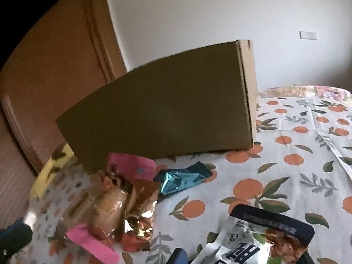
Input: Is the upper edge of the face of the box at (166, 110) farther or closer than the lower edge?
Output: Closer
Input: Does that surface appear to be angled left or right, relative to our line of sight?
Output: Left
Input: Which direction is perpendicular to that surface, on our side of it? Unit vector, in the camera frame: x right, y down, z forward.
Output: x=-0.32, y=0.52, z=-0.79
